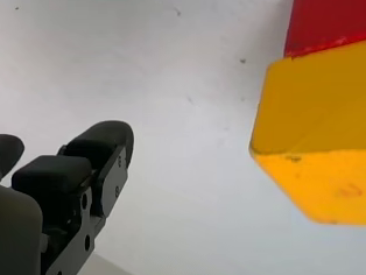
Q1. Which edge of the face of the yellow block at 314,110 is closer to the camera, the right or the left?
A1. Right.

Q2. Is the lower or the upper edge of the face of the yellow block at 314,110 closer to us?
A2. Lower.

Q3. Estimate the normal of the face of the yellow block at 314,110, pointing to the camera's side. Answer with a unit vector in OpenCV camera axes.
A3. [-0.52, -0.57, -0.64]

